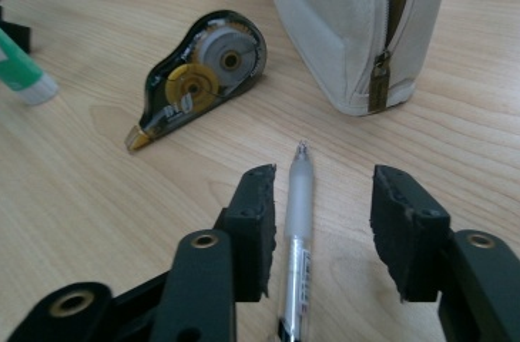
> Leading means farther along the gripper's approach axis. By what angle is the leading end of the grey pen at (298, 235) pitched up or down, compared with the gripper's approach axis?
39° up.
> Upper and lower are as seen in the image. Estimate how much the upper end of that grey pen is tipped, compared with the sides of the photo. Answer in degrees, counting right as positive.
2
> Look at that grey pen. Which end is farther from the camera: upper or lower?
Upper.
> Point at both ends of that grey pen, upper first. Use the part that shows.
(302, 141) and (294, 341)
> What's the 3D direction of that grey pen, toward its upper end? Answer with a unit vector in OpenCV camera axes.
x=0.11, y=-0.83, z=0.55
